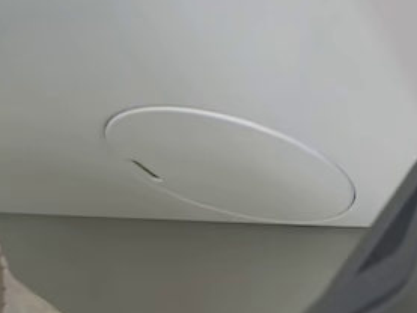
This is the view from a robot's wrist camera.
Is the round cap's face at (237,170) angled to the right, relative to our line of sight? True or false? False.
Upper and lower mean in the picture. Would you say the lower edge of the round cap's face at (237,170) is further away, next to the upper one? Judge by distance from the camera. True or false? True.
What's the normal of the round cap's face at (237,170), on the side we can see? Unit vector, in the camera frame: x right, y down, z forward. [-0.34, 0.86, -0.38]
